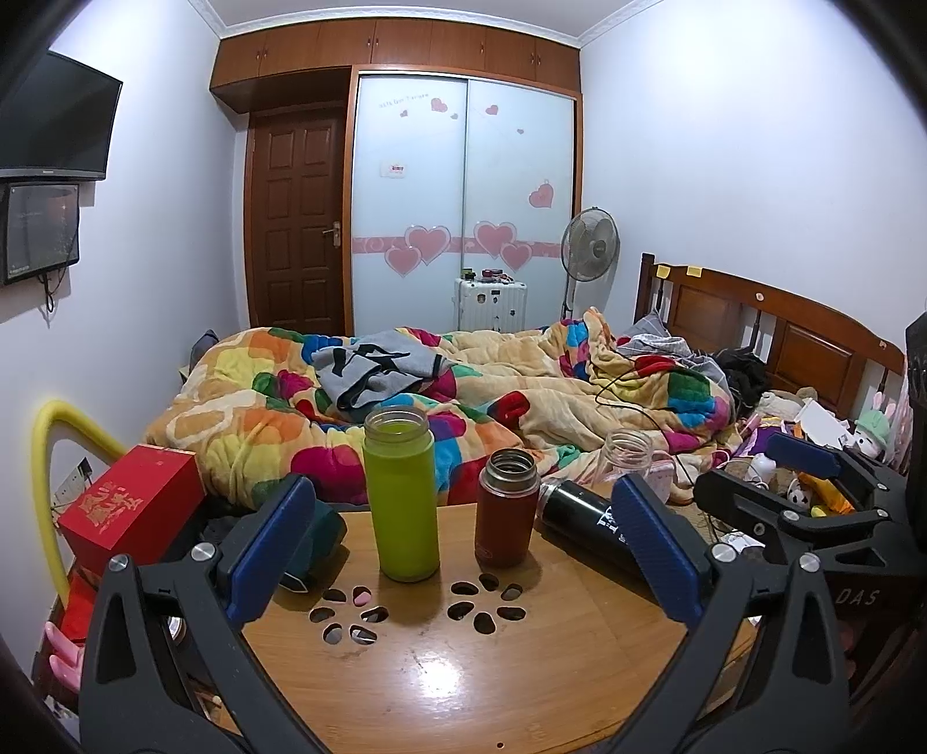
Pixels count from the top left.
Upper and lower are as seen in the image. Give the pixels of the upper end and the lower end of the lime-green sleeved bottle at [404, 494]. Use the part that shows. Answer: [398, 406] and [413, 582]
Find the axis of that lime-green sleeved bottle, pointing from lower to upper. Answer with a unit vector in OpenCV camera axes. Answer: x=0.02, y=-0.95, z=-0.30
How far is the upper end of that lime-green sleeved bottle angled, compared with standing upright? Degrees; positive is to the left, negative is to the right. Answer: 0
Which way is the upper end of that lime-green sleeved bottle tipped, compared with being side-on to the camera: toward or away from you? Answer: Toward.
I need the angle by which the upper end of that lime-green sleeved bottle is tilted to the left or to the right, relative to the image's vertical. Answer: Left by 5 degrees.
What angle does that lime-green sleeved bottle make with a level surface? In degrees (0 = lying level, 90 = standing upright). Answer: 88 degrees.
